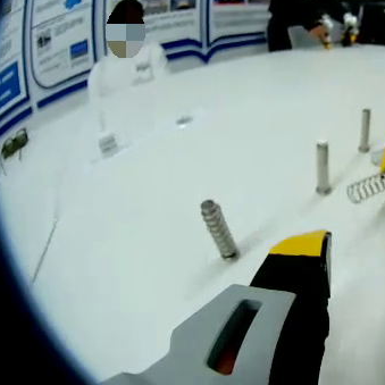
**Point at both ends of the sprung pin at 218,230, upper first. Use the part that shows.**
206,200 and 233,259

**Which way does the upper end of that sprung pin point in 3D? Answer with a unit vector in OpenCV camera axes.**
[-0.30, -0.78, -0.55]

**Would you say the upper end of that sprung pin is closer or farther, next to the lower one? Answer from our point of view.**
closer

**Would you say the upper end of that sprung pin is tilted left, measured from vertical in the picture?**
yep

